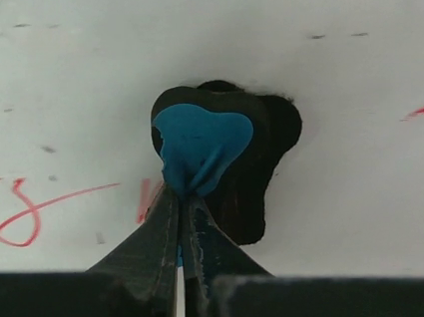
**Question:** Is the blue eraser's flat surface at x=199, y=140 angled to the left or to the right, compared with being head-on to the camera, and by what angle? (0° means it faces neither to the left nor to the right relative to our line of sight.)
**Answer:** to the left by 2 degrees

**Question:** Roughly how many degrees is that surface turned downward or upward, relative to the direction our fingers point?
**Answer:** upward by 29 degrees

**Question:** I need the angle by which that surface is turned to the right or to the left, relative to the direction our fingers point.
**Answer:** to the left by 4 degrees

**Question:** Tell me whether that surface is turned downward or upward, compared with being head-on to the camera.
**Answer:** downward

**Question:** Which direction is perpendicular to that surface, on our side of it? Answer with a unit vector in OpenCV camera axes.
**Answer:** x=-0.01, y=0.40, z=-0.92

